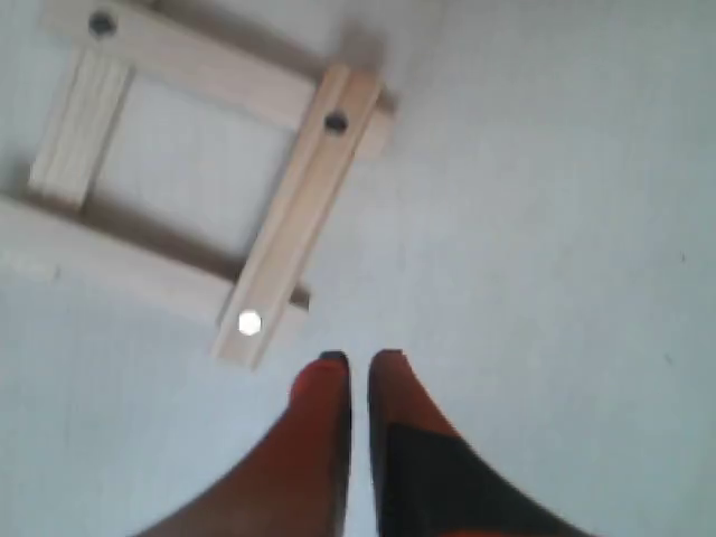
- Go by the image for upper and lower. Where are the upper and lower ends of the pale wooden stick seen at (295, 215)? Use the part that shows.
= (355, 67) and (236, 362)
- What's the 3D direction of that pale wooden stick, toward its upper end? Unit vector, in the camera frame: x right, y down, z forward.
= (0.39, -0.87, -0.29)
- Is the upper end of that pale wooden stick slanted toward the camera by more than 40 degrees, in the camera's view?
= No
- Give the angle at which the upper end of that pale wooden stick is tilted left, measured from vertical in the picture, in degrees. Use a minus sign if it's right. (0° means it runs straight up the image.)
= -22
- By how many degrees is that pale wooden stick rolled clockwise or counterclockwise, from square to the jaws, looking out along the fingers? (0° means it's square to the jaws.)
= Clockwise by 23 degrees
